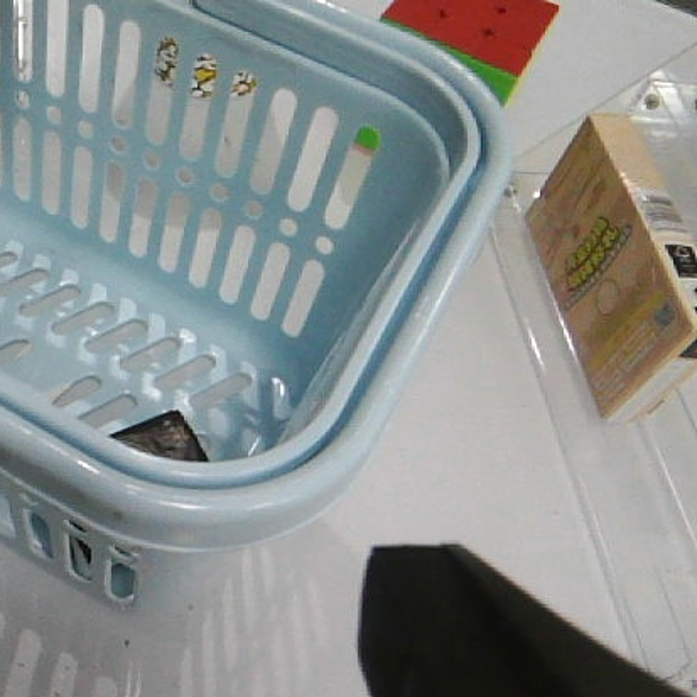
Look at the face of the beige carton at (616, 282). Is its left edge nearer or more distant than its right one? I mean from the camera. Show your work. Normal (right, down, forward): [-0.95, -0.04, -0.32]
Result: more distant
